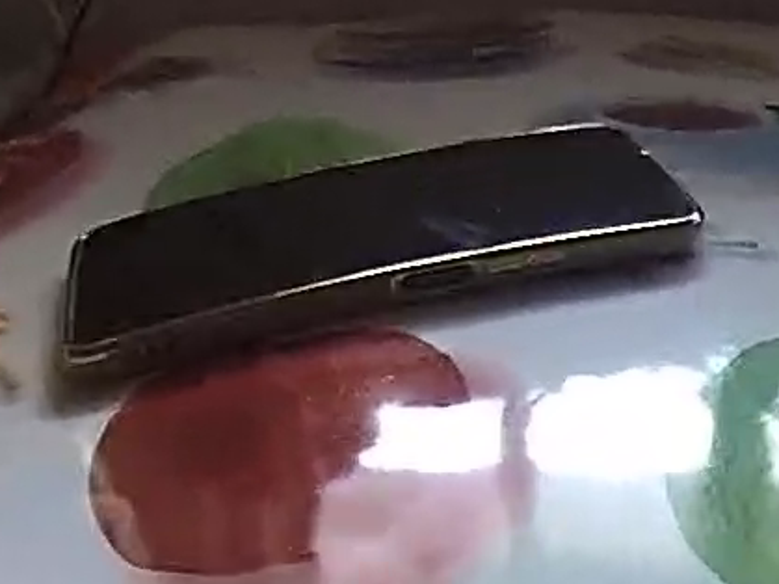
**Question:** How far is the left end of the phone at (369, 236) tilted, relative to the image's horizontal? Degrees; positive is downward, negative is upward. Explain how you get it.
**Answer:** Ends: left (50, 326); right (698, 181)
Result: 13

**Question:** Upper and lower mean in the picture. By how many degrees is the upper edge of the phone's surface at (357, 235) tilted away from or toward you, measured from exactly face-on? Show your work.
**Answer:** Normal (right, down, forward): (-0.10, -0.85, -0.52)
Result: 61° away

